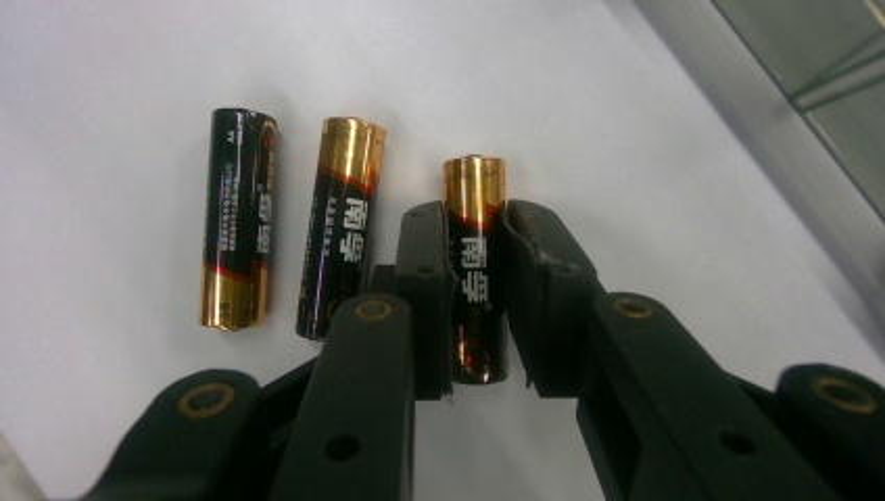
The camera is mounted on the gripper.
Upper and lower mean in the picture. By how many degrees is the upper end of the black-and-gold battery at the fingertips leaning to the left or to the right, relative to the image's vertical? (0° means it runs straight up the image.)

2° left

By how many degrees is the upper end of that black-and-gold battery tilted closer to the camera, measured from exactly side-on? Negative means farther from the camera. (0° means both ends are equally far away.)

3

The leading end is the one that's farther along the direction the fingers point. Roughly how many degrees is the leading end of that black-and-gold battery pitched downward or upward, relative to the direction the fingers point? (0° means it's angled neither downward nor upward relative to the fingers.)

72° up

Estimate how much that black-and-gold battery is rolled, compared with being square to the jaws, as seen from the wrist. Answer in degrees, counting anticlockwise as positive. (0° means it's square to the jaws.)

2

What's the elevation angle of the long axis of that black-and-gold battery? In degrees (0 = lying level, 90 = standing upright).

0°

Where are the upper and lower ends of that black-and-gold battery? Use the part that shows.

(473, 155) and (480, 383)

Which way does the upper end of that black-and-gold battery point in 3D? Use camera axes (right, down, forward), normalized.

(-0.03, -1.00, -0.01)

